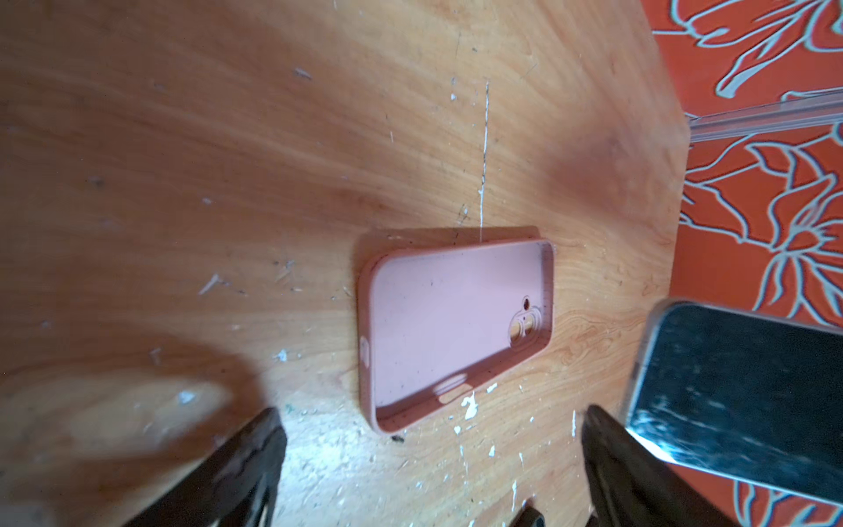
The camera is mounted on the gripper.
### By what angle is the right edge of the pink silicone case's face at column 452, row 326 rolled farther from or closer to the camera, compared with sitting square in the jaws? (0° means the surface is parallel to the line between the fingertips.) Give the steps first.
Normal (right, down, forward): [0.64, 0.11, -0.76]
Line between the fingertips: [1.00, 0.00, -0.01]
Result: 41 degrees farther.

